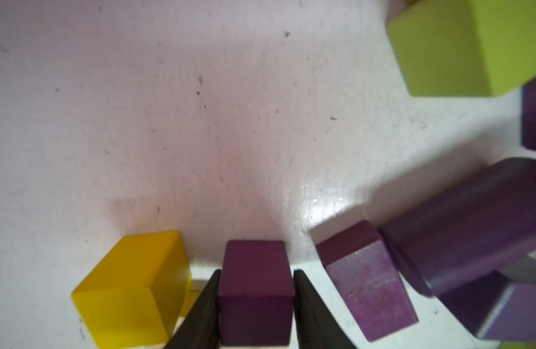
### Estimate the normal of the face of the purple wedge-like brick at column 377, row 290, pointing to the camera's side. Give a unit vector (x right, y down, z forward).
x=0.05, y=0.35, z=-0.94

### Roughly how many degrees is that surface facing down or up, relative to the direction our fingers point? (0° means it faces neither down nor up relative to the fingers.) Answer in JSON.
{"direction": "up", "degrees": 7}

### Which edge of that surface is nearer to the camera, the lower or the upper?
The upper edge

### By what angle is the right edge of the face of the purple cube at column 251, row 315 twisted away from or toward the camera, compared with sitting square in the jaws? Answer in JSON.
{"direction": "away", "degrees": 1}

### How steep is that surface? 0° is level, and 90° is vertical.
4 degrees

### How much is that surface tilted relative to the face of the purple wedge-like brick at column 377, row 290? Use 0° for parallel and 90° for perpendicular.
5 degrees

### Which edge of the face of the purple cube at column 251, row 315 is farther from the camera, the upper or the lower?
The lower edge

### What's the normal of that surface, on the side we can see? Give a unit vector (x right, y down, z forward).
x=0.08, y=0.27, z=-0.96

